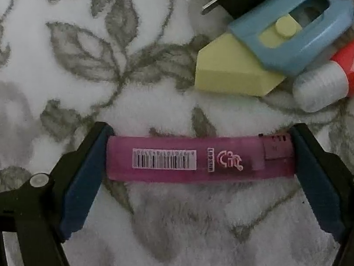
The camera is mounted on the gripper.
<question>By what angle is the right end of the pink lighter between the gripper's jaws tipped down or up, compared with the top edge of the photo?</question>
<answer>0°</answer>
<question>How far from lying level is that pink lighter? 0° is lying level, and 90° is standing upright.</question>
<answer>0°</answer>
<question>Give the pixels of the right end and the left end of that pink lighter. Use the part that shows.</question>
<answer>(x=294, y=155) and (x=106, y=156)</answer>
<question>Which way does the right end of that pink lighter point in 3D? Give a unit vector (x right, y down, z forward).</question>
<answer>(1.00, 0.01, -0.08)</answer>
